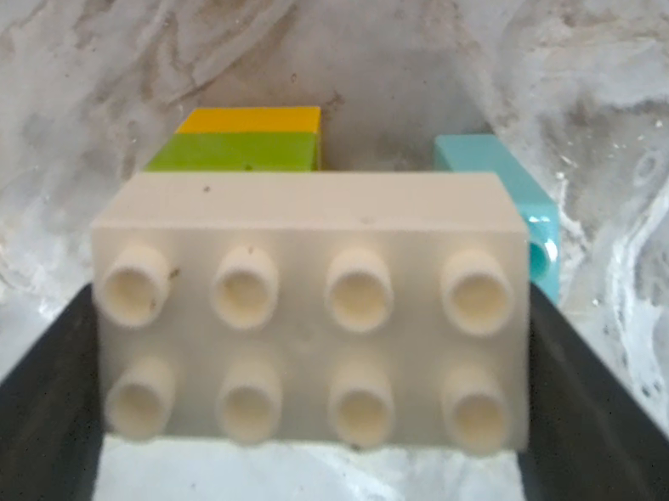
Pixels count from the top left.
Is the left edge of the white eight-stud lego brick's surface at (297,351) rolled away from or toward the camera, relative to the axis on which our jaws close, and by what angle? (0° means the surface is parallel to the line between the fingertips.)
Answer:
away from the camera by 3 degrees
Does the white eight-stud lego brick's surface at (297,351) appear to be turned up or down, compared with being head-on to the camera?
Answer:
down
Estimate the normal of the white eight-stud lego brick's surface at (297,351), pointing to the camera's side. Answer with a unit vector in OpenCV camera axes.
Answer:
(-0.03, 0.40, -0.91)
